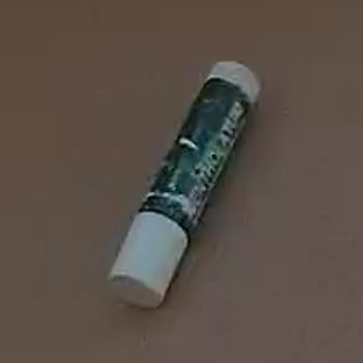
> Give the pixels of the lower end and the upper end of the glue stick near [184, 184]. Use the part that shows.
[132, 306] and [243, 65]
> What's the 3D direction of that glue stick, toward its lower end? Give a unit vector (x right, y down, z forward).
[-0.39, 0.80, -0.46]
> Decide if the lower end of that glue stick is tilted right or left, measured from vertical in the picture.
left
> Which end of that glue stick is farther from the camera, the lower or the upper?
upper
